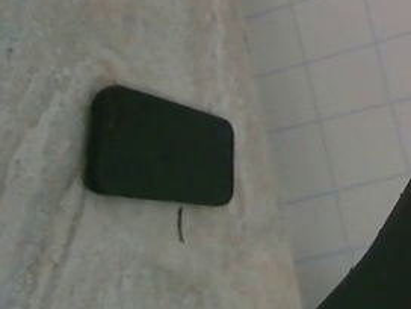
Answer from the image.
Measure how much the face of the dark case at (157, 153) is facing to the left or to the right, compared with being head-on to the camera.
50 deg right
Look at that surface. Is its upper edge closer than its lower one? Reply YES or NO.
NO
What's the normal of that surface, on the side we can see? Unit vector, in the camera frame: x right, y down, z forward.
[0.80, -0.15, -0.58]
